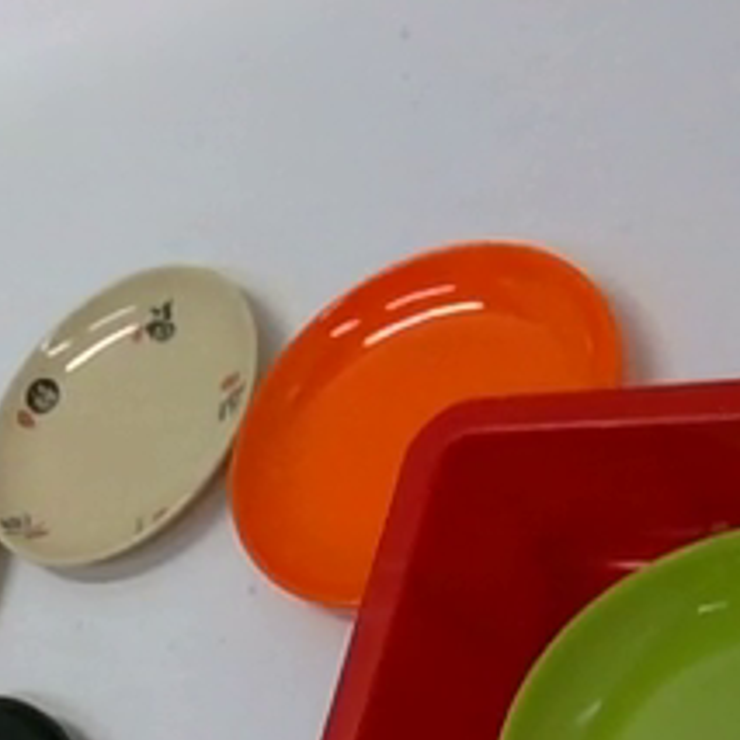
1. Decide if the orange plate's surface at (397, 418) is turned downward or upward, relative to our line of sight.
up
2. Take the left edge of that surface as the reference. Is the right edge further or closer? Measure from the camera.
closer
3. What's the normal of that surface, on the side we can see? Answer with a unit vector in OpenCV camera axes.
[-0.47, -0.52, -0.71]
